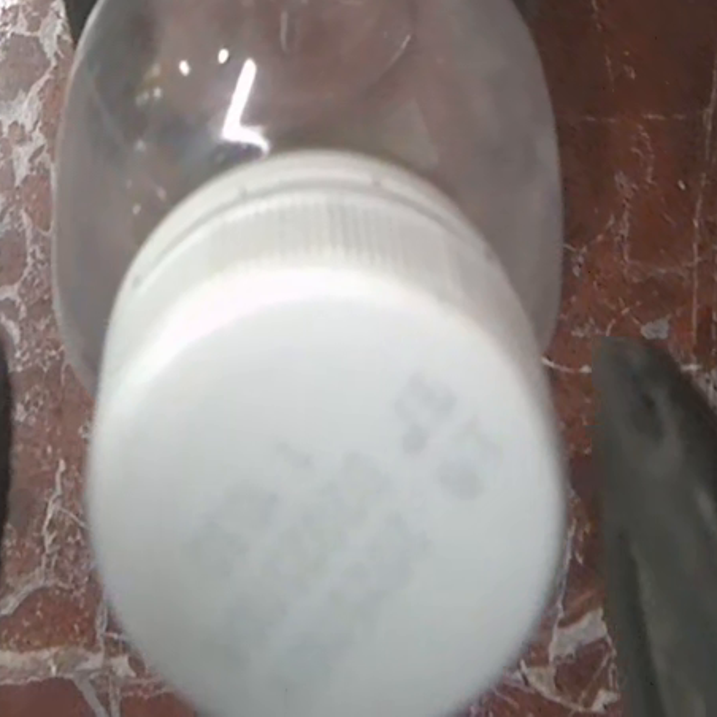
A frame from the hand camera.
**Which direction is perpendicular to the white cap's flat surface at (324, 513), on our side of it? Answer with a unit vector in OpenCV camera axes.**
(0.04, 0.55, -0.84)

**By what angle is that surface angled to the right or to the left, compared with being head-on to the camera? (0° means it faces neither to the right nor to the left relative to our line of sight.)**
1° to the right

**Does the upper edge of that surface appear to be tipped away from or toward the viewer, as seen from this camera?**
toward the viewer

